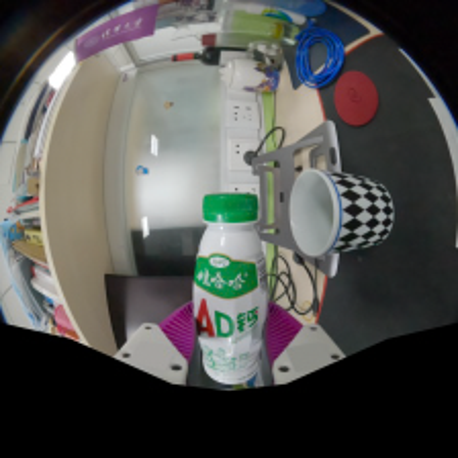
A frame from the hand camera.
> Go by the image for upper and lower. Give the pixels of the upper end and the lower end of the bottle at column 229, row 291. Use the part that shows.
column 229, row 194 and column 230, row 383
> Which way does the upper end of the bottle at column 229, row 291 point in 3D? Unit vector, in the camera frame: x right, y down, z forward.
[-0.01, -1.00, -0.01]
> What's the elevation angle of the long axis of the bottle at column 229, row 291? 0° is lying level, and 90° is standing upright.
3°
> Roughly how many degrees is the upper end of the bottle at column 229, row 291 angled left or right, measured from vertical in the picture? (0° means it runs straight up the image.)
left by 1°
